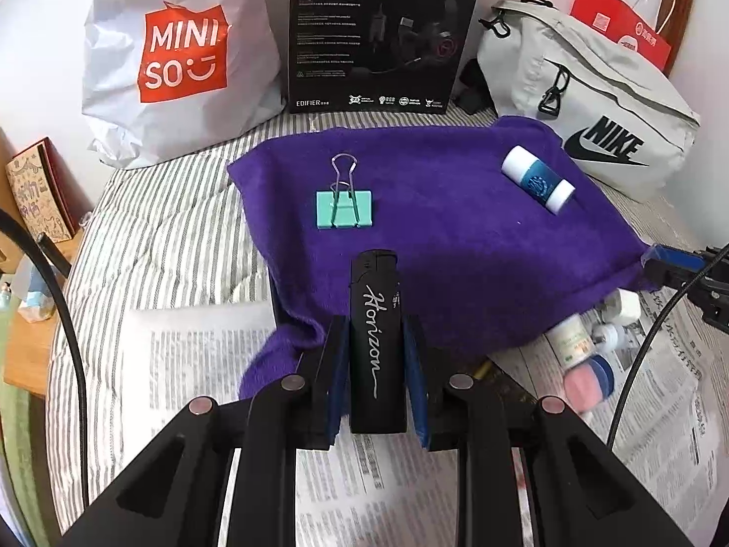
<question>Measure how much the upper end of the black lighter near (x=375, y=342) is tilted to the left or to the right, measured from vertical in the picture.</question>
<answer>to the left by 1 degree</answer>
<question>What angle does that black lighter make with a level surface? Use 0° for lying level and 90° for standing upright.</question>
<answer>3 degrees</answer>
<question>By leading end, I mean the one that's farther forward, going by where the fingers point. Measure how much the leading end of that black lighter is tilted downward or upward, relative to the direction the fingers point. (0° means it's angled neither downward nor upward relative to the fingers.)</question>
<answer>upward by 41 degrees</answer>
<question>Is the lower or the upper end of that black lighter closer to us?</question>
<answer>the lower end</answer>
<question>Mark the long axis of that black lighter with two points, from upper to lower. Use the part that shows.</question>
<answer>(x=373, y=249) and (x=377, y=433)</answer>
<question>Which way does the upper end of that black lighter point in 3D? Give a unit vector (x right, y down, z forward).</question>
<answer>x=0.00, y=-0.88, z=0.48</answer>
